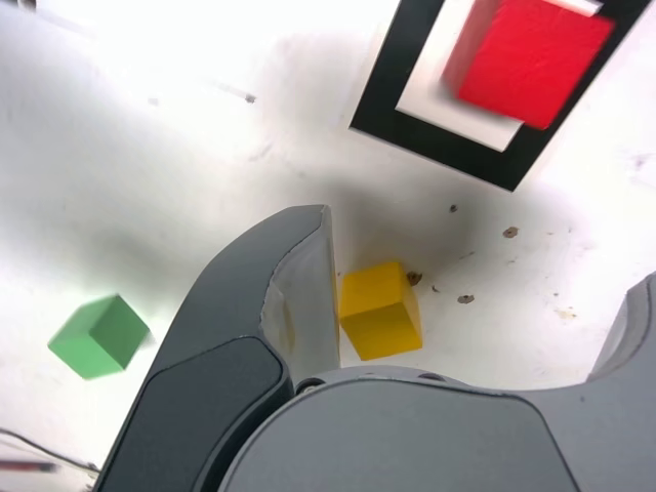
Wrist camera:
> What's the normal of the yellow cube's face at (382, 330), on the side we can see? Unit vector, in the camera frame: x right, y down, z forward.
x=-0.08, y=0.53, z=-0.84
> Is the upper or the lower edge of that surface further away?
The lower edge.
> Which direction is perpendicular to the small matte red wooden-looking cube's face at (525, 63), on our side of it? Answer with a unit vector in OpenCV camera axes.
x=-0.14, y=0.59, z=-0.80
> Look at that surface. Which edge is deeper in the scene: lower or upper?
The lower edge.
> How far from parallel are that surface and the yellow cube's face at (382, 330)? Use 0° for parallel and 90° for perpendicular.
5 degrees.
